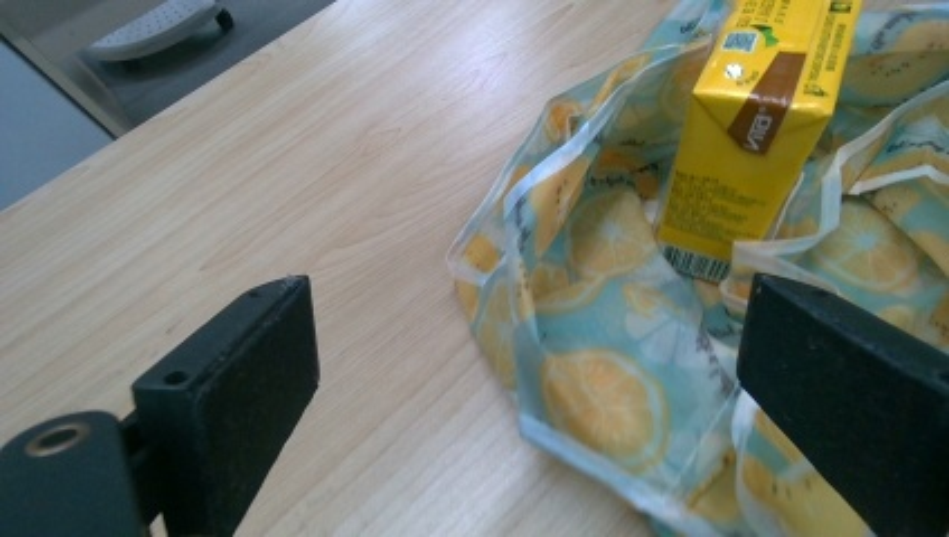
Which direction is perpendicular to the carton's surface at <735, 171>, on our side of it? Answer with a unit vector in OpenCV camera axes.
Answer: x=-0.48, y=0.77, z=-0.41
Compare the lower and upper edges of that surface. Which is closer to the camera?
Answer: the upper edge
